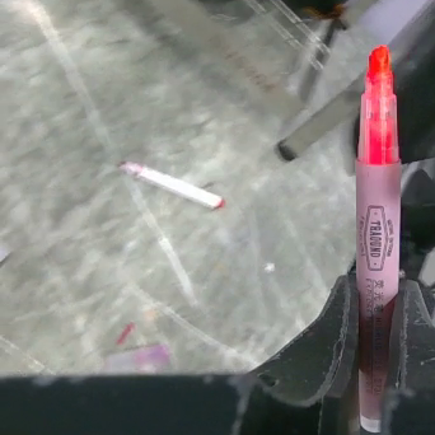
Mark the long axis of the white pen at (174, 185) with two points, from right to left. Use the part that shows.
(224, 206) and (120, 163)

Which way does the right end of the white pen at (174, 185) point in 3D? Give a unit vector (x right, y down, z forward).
[0.86, 0.36, 0.35]

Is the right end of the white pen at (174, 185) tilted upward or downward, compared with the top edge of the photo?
downward

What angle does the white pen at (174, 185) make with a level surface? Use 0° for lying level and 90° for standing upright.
1 degree

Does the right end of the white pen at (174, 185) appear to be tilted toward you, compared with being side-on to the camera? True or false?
false

